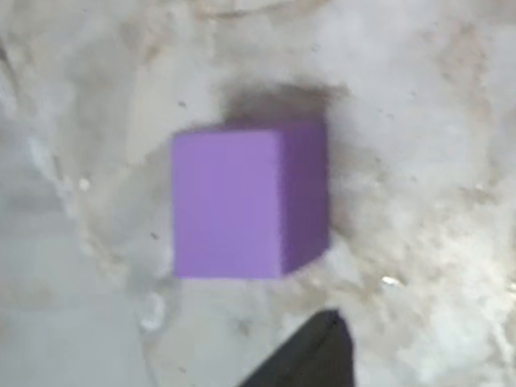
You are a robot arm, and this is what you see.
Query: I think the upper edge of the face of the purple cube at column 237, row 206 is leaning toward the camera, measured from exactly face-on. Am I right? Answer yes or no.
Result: yes
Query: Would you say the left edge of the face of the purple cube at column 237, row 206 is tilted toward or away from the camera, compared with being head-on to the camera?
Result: away
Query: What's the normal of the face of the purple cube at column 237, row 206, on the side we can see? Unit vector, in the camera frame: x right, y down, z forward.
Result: (-0.64, 0.18, -0.74)
